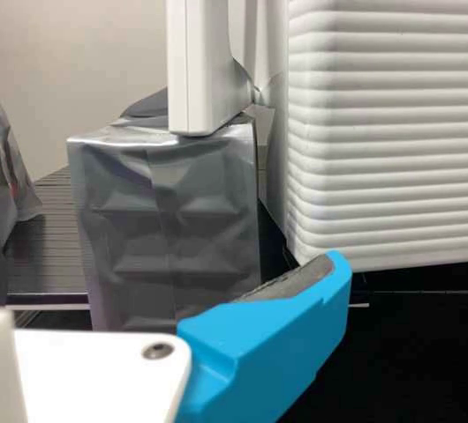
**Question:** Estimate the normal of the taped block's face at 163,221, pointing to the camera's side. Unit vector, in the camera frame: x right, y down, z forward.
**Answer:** x=-0.14, y=0.40, z=-0.91

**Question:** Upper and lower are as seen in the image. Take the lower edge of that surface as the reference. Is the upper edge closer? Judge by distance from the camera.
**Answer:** yep

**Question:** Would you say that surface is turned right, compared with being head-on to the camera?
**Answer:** nope

